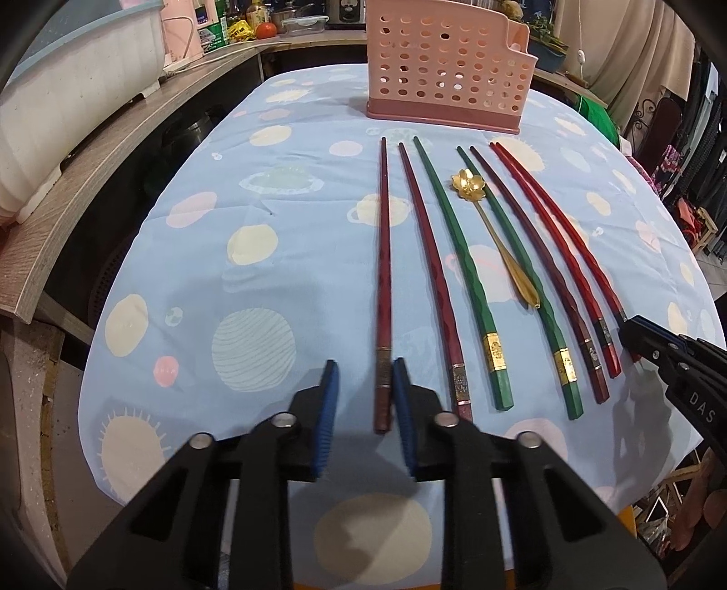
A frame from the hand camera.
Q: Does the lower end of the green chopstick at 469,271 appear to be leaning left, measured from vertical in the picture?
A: No
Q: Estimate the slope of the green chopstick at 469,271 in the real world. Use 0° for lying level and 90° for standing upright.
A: 0°
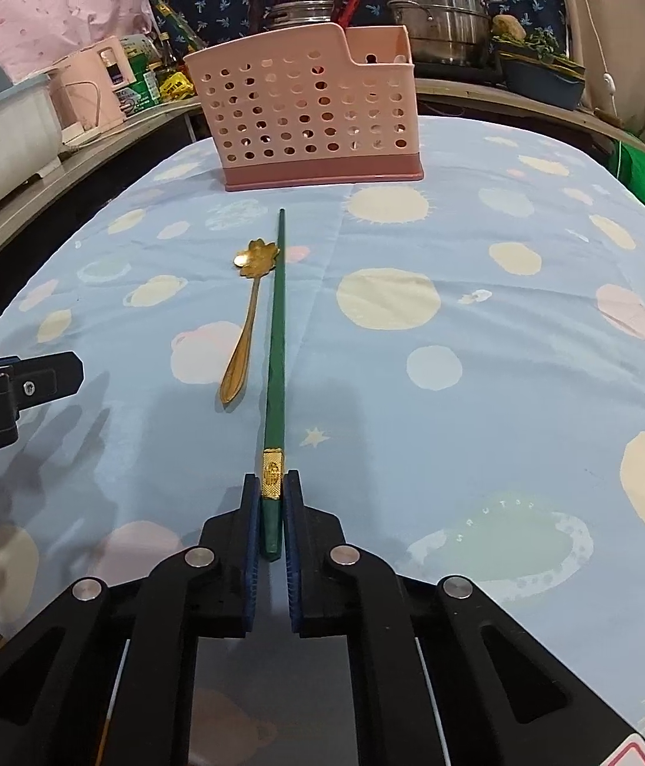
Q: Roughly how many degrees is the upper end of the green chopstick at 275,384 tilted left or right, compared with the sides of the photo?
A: Right by 2°
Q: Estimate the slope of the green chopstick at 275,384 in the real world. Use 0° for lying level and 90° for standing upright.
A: 2°
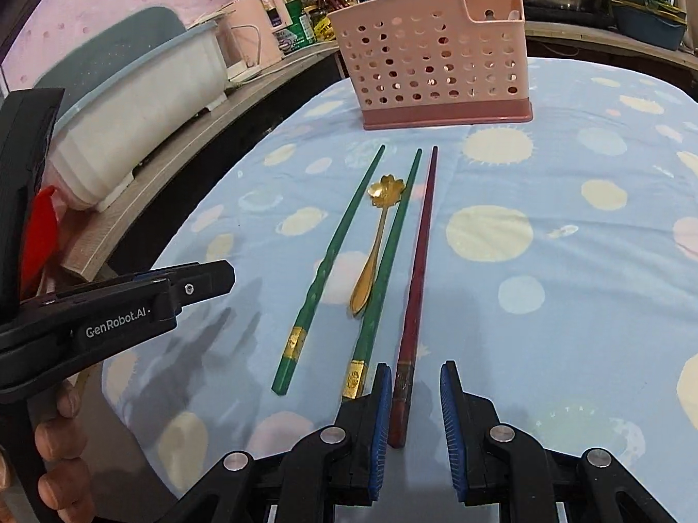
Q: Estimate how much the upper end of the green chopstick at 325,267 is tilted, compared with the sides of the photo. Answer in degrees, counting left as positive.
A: -23
